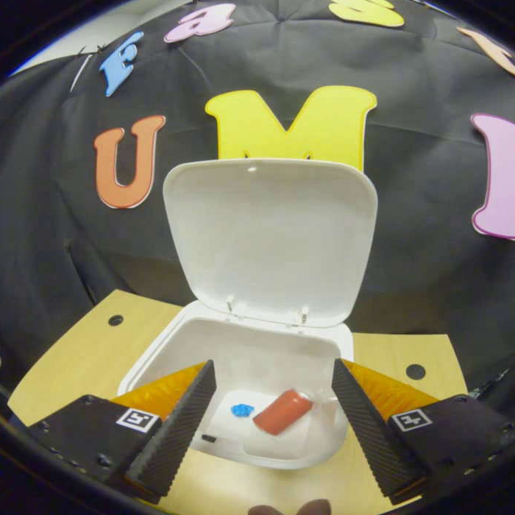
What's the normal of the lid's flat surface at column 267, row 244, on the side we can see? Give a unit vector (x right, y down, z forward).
[-0.23, 0.49, -0.84]
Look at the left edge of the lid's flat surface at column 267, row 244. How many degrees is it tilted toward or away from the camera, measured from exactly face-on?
Away from the camera by 13°.
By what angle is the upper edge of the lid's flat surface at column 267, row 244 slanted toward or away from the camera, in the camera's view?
Toward the camera by 27°.
